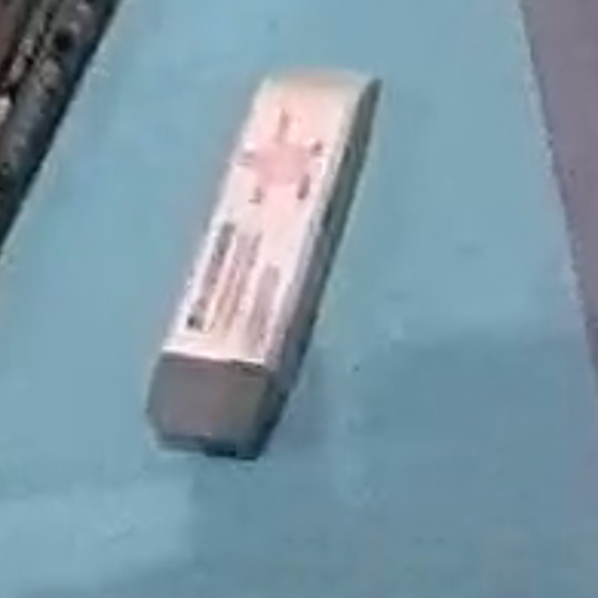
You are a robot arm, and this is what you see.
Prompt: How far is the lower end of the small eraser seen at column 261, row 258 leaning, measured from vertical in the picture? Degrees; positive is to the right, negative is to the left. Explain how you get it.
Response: Ends: lower column 196, row 453; upper column 324, row 63
Result: -18

